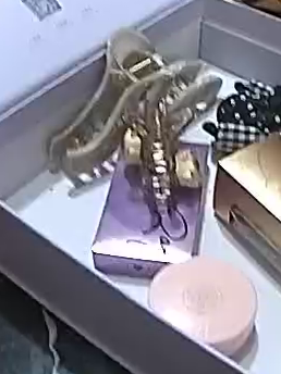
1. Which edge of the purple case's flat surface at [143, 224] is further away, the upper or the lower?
Upper
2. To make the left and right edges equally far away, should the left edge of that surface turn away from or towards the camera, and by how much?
Turn it 1° towards the camera
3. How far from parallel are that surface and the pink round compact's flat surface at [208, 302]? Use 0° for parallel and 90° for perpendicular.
4°
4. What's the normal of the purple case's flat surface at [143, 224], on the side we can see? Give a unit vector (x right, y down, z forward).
x=-0.01, y=-0.68, z=-0.73
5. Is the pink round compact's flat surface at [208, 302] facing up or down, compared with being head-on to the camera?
Up
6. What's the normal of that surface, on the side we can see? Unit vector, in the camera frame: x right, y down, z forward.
x=0.04, y=-0.70, z=-0.71
